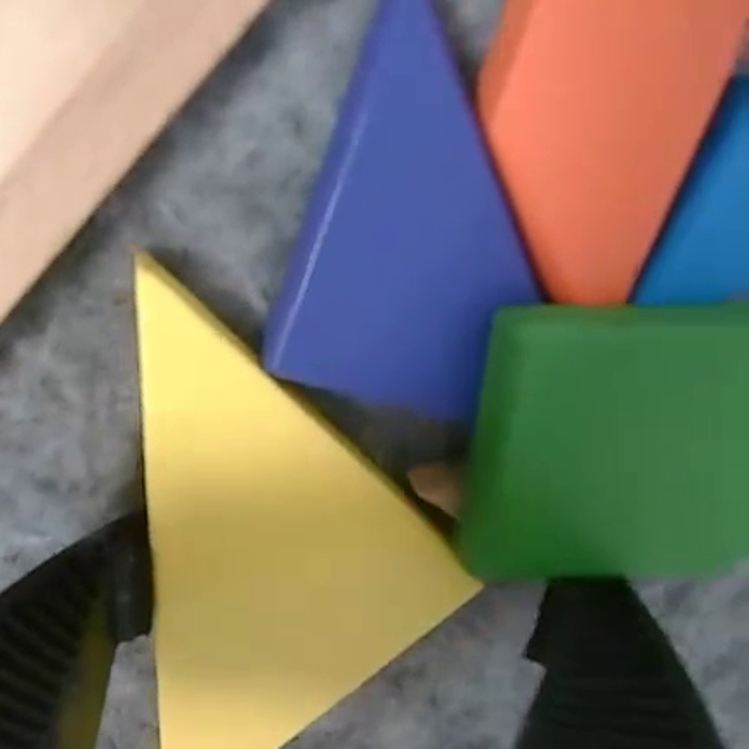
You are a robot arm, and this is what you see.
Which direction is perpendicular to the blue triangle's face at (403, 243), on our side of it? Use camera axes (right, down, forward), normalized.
[0.27, 0.30, -0.91]
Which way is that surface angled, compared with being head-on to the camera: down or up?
down
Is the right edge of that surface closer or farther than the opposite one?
farther
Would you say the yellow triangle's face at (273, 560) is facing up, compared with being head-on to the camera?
no
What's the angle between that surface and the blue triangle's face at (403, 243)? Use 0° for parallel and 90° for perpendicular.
7 deg
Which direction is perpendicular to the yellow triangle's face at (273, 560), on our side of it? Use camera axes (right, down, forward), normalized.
[0.17, 0.36, -0.92]
